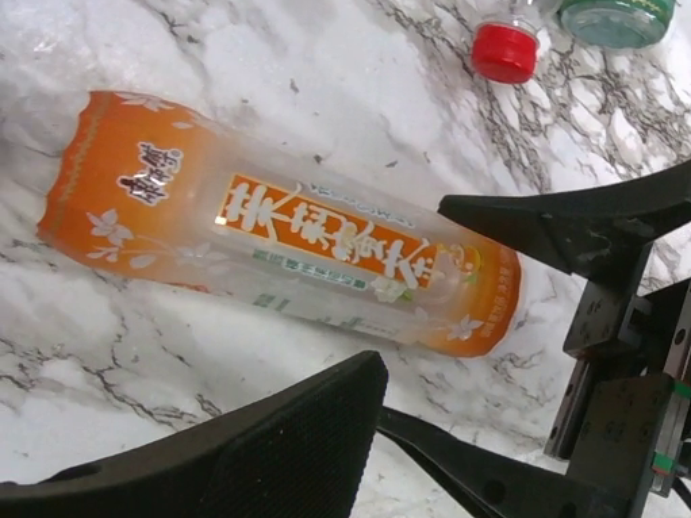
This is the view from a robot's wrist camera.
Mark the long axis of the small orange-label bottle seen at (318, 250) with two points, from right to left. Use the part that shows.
(512, 315) and (59, 164)
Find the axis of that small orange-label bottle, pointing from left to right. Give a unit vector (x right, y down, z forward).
(0.91, 0.31, 0.29)
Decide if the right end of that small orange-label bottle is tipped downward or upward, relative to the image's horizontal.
downward
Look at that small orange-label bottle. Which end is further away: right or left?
the right end
